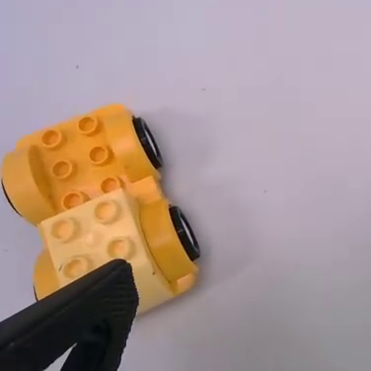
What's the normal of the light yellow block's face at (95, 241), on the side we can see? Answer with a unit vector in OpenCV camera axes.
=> (-0.16, -0.25, -0.96)
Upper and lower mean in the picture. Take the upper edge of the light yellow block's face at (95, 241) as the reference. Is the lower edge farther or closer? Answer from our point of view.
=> closer
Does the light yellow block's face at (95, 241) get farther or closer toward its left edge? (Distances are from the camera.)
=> farther
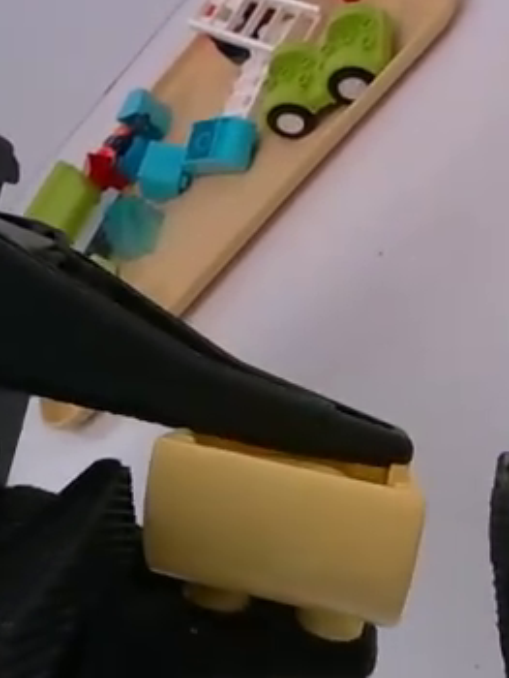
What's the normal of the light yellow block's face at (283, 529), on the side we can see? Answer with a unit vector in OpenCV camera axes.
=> (-0.18, 0.07, -0.98)
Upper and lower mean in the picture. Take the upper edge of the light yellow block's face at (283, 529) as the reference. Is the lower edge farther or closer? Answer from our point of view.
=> farther
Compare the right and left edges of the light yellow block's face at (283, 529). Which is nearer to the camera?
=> right
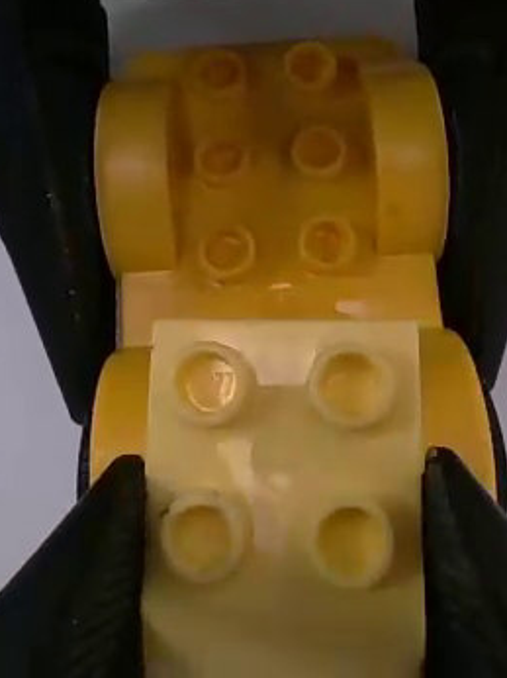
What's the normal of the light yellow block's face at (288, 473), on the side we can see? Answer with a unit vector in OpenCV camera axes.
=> (-0.08, -0.12, -0.99)
